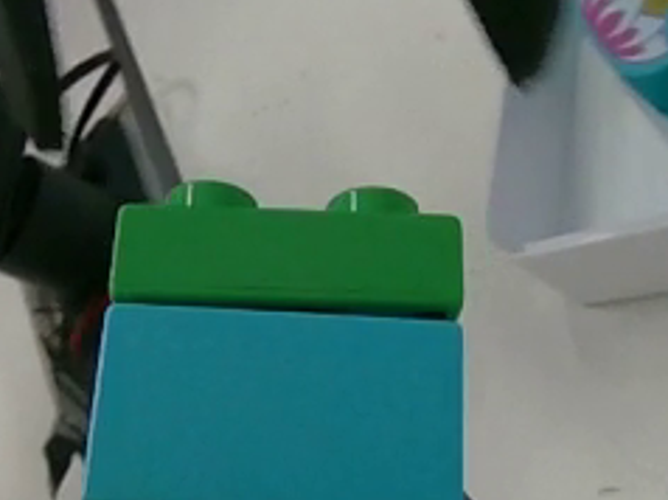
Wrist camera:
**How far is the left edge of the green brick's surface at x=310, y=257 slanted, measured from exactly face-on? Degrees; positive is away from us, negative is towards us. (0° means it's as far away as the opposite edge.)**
-3

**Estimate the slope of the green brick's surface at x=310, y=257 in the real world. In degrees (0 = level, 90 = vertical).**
48 deg.

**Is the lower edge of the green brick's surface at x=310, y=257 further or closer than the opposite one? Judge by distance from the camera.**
Closer.

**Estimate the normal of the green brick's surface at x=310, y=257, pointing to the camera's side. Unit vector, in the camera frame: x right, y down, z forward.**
x=0.07, y=-0.50, z=-0.86

